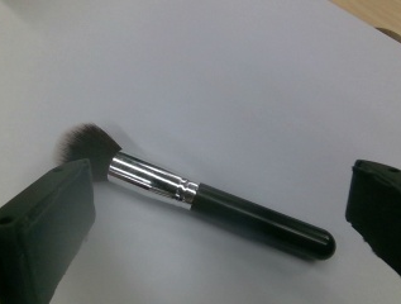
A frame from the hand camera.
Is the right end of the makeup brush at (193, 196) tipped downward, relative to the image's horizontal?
yes
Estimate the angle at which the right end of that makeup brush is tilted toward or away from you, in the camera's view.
2° toward
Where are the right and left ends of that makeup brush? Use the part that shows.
(333, 254) and (62, 140)
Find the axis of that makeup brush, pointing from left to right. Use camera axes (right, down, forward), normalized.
(0.92, 0.37, -0.06)
